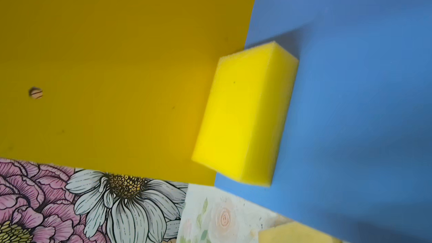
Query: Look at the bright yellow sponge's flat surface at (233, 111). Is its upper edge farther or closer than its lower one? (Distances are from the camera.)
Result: farther
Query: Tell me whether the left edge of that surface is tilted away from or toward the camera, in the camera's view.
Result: away
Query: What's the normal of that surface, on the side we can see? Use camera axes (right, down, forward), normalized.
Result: [-0.83, -0.27, -0.49]
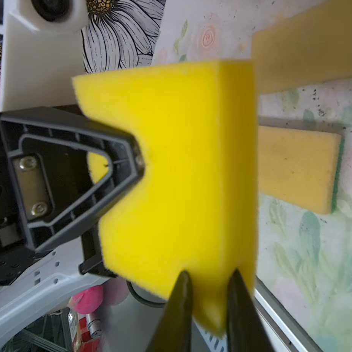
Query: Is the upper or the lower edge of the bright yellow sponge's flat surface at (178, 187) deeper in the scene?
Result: lower
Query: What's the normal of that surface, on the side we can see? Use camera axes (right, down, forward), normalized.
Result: [-0.67, 0.28, -0.69]
